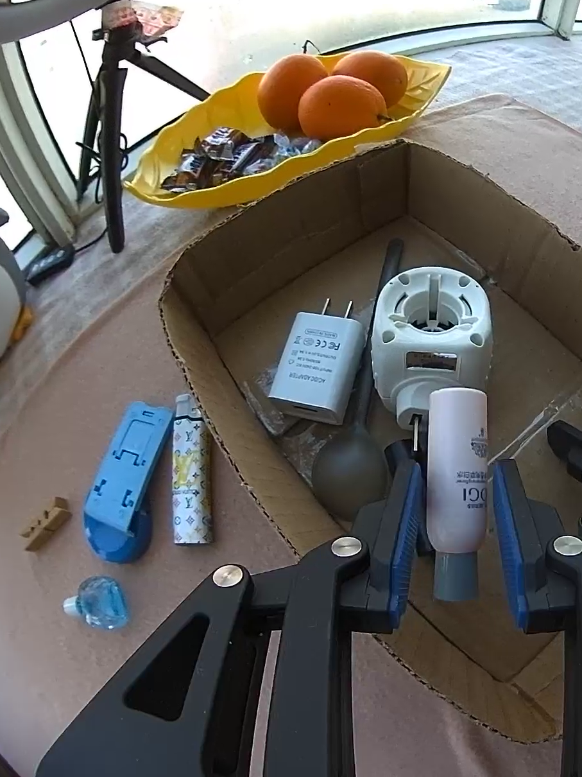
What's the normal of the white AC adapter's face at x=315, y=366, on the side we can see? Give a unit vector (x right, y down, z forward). x=-0.29, y=-0.39, z=-0.87
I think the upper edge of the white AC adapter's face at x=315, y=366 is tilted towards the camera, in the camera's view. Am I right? no
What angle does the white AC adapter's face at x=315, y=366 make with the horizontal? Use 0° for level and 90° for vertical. 1 degree
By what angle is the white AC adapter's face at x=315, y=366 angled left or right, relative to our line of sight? 15 degrees left
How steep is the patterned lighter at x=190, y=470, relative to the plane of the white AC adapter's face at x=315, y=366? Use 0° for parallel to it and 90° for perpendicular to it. 1 degree
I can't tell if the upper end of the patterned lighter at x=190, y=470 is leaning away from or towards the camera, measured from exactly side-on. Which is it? away from the camera
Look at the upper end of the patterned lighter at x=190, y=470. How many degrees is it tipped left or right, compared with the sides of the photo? 3 degrees left
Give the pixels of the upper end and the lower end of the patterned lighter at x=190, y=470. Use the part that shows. x=190, y=394 and x=197, y=545
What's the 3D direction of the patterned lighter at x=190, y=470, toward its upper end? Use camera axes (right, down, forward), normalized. x=-0.07, y=-0.90, z=0.43
